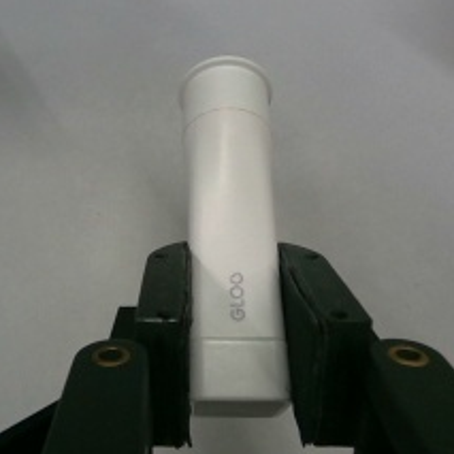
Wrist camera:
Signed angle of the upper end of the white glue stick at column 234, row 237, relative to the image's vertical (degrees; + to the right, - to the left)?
-1
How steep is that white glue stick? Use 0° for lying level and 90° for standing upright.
6 deg
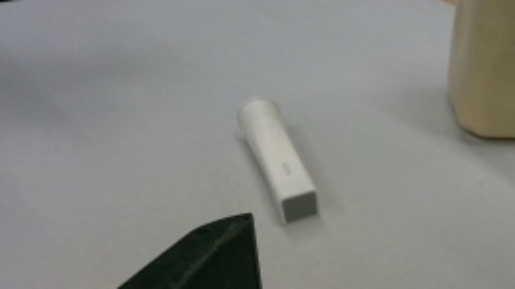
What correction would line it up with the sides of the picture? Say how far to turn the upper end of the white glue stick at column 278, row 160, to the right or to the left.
Turn it right by 25 deg
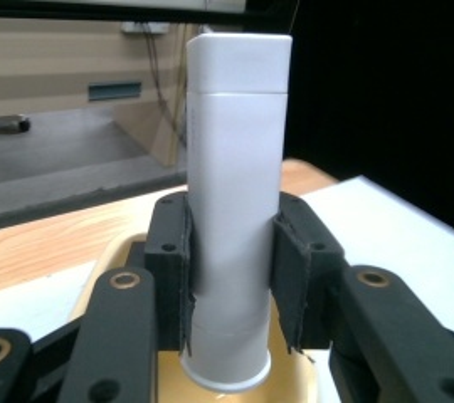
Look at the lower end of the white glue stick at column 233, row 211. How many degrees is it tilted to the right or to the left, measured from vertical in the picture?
Left by 2 deg
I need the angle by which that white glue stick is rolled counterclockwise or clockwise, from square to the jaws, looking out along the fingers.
CW by 1 deg
